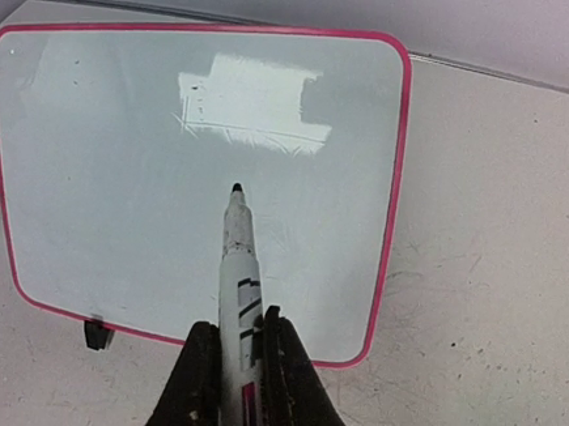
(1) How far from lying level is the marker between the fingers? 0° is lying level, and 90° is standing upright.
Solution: 20 deg.
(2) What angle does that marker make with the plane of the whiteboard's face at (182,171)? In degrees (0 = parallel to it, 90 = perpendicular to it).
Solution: 70 deg.
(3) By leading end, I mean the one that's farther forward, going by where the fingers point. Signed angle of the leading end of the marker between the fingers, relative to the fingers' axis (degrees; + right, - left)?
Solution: 0
